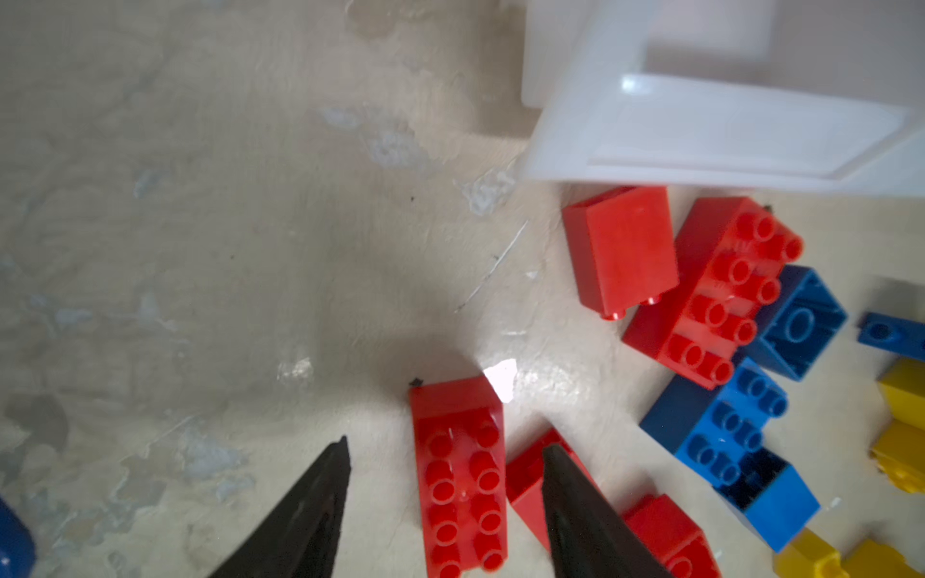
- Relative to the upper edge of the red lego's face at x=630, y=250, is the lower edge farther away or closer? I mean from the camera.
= farther away
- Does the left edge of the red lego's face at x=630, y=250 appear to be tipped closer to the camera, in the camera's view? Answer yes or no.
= yes
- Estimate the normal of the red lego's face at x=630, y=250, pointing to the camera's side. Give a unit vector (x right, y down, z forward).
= [0.22, 0.20, -0.96]
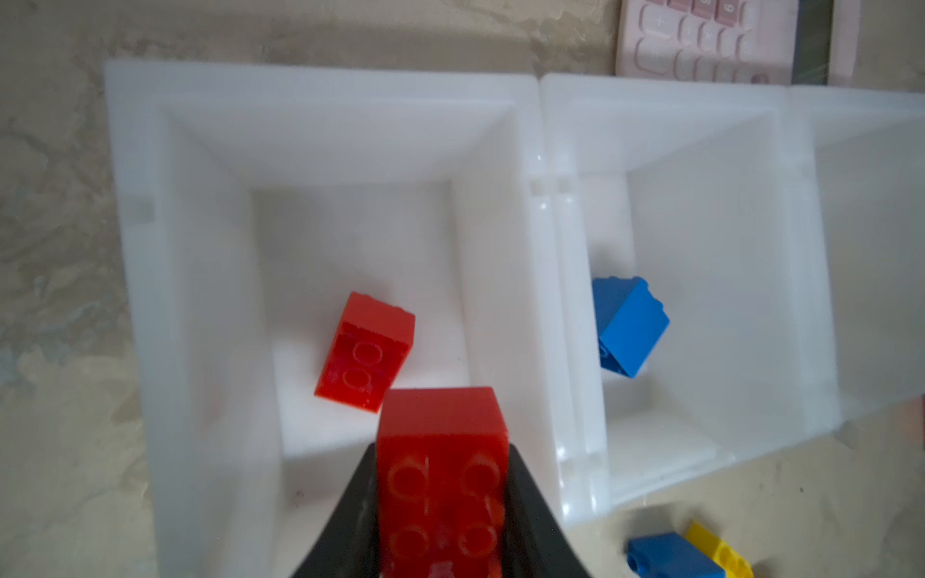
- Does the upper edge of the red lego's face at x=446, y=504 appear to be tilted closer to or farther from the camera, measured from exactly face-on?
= closer
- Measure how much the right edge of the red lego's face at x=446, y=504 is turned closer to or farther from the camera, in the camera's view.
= farther by 1°
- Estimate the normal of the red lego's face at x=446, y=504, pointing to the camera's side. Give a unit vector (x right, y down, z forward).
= [0.06, 0.11, -0.99]
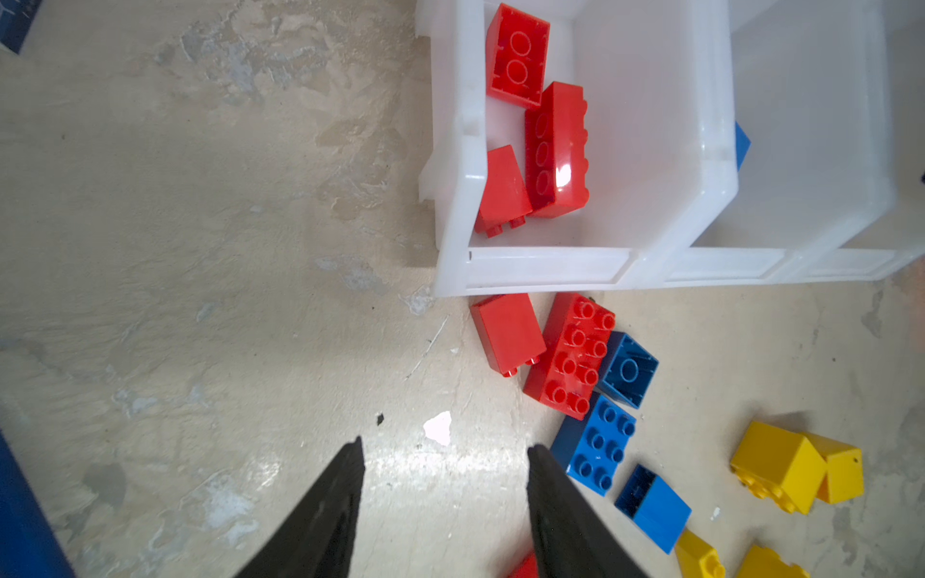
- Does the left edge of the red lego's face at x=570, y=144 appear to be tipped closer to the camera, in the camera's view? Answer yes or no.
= yes
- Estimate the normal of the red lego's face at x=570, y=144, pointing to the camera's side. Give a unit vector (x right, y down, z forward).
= [0.27, 0.00, -0.96]
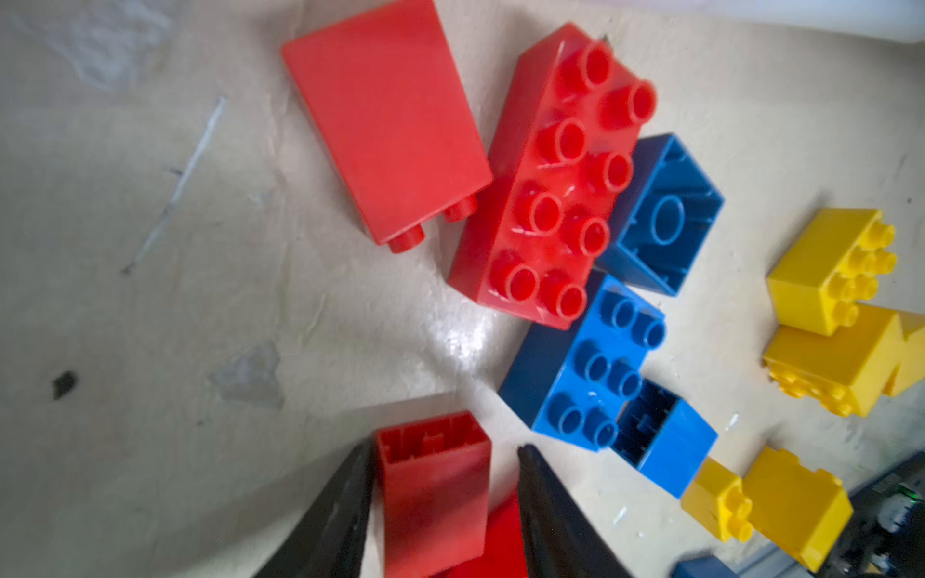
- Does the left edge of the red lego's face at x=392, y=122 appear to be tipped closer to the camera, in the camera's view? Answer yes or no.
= yes
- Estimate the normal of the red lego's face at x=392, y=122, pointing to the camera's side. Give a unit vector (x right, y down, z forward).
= [0.40, 0.23, -0.89]
